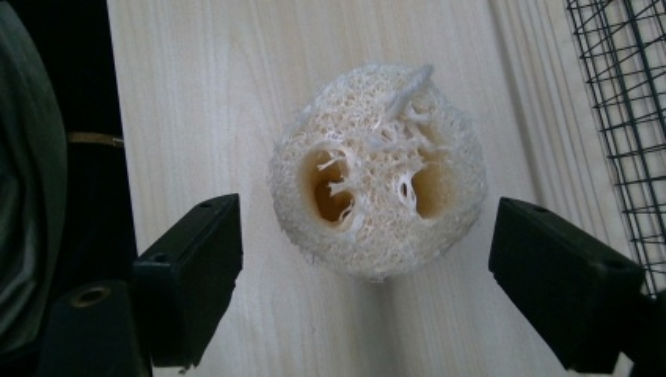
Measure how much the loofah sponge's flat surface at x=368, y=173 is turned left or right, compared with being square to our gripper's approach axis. 5 degrees left.
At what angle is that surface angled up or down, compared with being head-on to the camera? 0 degrees.
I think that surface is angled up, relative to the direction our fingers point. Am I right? Yes.
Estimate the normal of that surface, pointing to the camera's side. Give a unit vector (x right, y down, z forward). x=-0.07, y=0.04, z=-1.00
